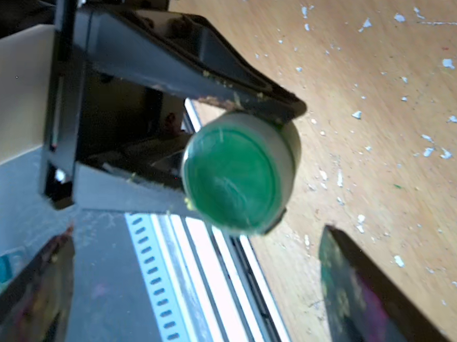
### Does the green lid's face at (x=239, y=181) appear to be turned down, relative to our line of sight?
yes

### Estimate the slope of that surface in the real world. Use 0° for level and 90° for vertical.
15 degrees

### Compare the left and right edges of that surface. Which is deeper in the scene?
left

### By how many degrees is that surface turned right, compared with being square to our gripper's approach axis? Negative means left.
-23

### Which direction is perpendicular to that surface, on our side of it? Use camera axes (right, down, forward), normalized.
[-0.25, 0.28, -0.93]

